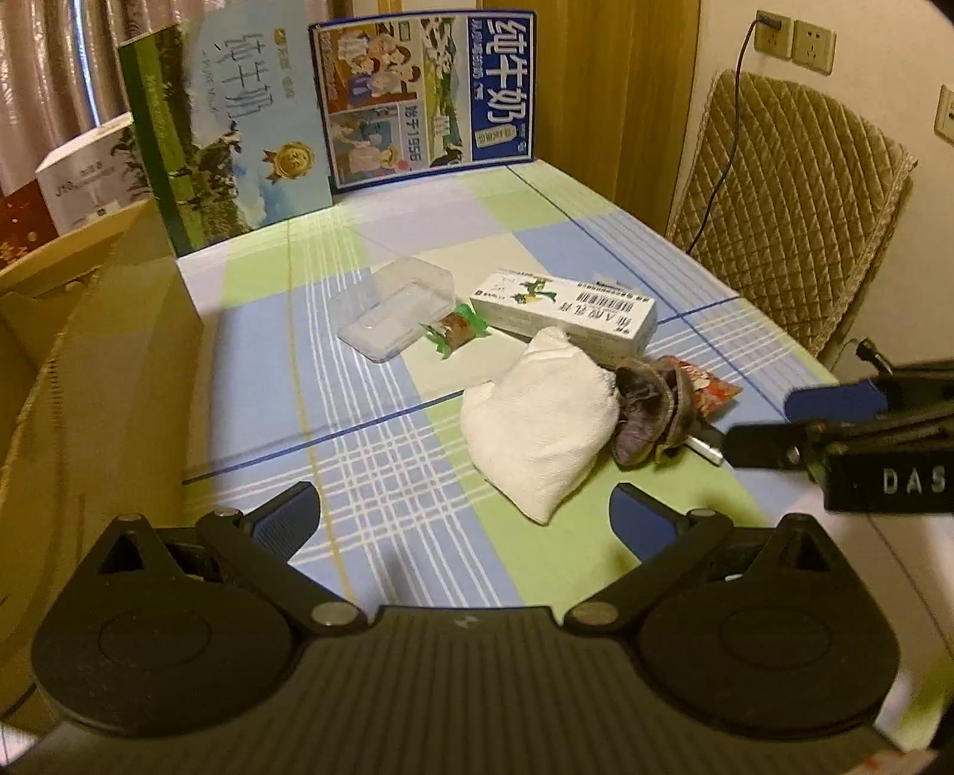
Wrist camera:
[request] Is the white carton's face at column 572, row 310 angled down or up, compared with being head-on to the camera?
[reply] Up
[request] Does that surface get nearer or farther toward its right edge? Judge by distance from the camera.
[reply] Nearer
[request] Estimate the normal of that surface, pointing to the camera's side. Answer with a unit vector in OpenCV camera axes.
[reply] (-0.28, -0.64, -0.71)
